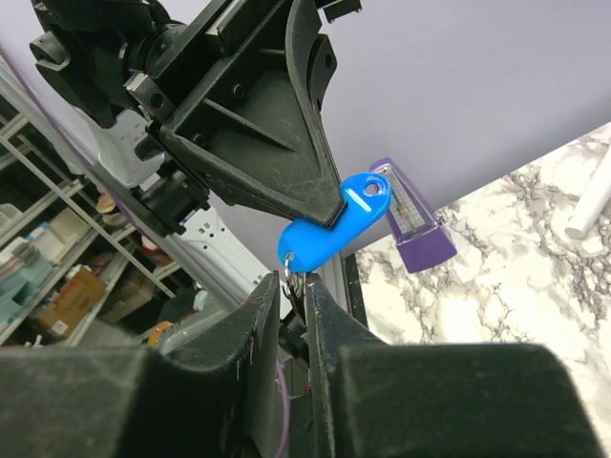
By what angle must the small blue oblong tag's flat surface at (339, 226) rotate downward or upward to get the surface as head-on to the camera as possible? Turn it 26 deg down.
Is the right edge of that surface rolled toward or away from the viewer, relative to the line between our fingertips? Toward.
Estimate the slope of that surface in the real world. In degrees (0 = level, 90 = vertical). 32 deg.
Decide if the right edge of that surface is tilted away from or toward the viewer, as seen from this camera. Toward.
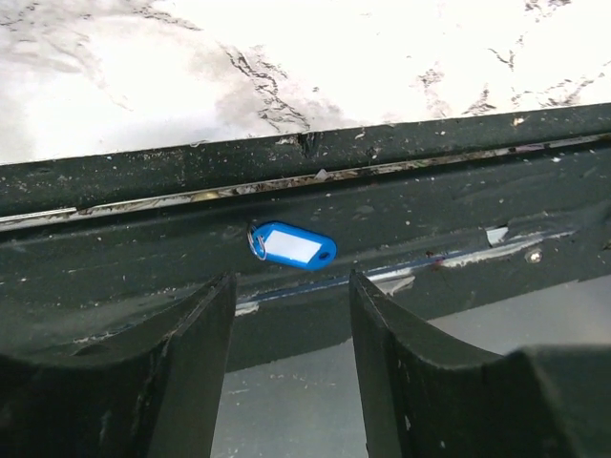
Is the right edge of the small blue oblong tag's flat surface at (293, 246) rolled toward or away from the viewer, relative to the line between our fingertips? Away.
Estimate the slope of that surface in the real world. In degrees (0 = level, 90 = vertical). 1 deg.
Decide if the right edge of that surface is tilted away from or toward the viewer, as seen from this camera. Away.
